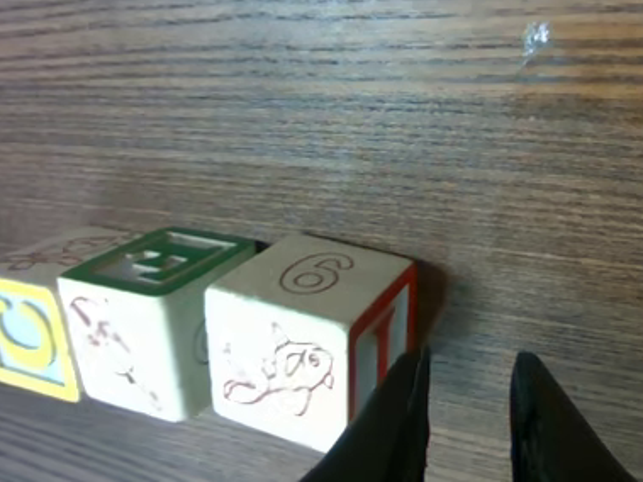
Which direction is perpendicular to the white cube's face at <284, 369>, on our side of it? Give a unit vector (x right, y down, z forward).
[-0.54, 0.29, -0.79]
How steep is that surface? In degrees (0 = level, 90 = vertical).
5 degrees
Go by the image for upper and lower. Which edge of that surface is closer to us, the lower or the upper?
upper
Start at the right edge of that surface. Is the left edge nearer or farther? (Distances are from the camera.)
farther
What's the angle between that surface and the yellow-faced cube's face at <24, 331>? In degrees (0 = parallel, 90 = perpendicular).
5 degrees
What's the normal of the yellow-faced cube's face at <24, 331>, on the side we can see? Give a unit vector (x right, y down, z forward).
[-0.53, 0.37, -0.76]
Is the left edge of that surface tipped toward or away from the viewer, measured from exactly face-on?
away
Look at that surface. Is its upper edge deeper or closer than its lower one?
closer
